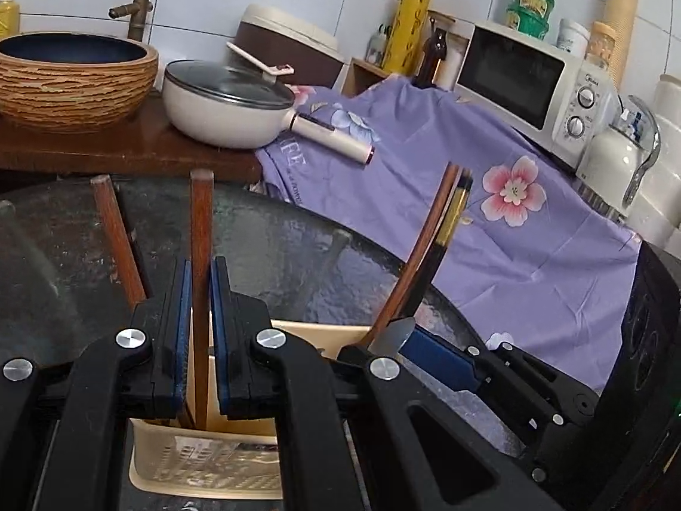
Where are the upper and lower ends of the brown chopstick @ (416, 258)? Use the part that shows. (454, 163) and (367, 349)
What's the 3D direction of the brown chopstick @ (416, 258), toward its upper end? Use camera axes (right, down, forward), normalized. x=0.45, y=-0.89, z=-0.04
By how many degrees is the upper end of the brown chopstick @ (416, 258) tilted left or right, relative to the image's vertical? right by 25 deg
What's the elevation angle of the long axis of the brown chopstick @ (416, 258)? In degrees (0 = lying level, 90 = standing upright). 59 deg
